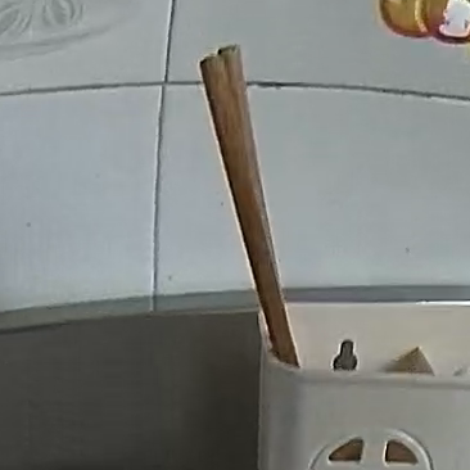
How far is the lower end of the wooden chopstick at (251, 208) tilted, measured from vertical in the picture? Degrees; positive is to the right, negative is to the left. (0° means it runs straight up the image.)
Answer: 12
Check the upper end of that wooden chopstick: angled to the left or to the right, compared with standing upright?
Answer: left
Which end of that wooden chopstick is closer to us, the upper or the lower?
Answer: upper
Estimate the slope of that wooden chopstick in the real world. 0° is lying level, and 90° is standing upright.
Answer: 74 degrees
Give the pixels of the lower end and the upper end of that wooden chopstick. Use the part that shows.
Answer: (288, 369) and (218, 48)
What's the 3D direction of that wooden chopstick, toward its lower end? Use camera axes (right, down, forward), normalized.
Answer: (0.24, 0.92, 0.31)
